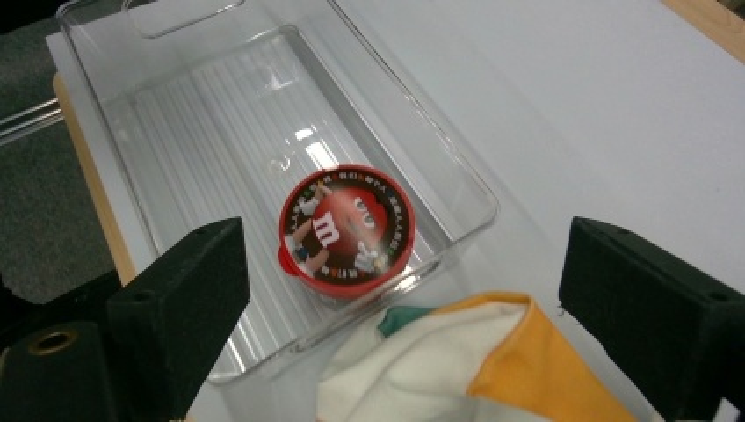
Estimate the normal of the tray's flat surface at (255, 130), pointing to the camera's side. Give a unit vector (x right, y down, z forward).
x=0.01, y=-0.41, z=-0.91
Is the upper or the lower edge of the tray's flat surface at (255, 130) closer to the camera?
lower
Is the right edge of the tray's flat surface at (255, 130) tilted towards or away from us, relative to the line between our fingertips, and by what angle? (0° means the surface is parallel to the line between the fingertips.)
0°
